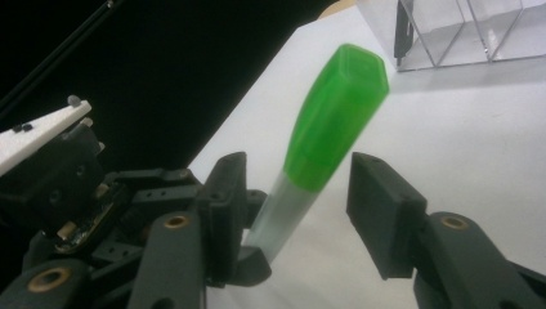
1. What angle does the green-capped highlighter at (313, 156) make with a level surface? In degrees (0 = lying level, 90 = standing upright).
34 degrees
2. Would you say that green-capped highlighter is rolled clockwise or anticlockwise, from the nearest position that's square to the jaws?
clockwise
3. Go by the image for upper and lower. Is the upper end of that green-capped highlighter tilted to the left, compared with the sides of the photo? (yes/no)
no
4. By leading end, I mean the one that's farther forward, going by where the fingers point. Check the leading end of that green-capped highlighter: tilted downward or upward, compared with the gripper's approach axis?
down
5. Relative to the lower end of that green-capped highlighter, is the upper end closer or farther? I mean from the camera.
closer
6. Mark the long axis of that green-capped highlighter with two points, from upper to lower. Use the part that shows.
(369, 51) and (259, 256)
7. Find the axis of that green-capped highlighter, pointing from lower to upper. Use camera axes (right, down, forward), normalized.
[0.28, -0.70, -0.66]
